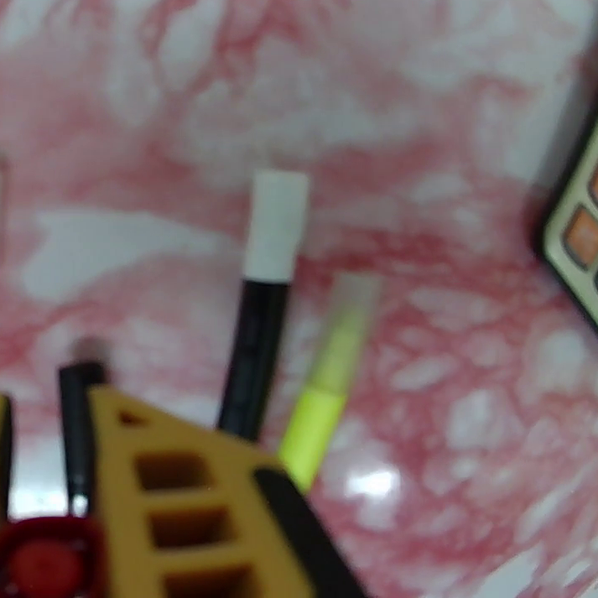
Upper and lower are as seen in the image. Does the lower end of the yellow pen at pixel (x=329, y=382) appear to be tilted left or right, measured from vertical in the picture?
Left
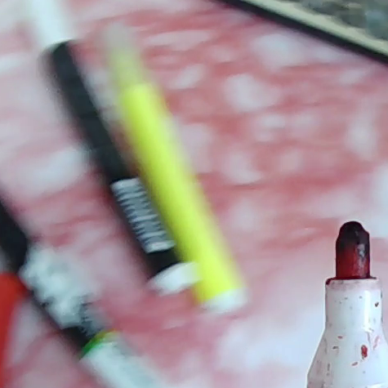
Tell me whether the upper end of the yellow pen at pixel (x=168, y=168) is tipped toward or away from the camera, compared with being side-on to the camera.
Away
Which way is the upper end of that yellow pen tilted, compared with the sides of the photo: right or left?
Left
